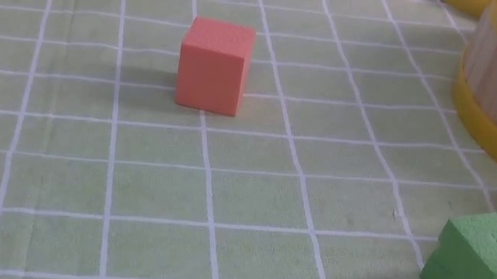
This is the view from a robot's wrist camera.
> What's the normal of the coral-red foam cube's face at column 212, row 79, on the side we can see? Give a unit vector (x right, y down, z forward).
(-0.14, 0.53, -0.83)
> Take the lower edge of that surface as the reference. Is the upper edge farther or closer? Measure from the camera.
Closer
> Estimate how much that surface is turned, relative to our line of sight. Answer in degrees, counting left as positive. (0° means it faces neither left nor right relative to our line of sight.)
12
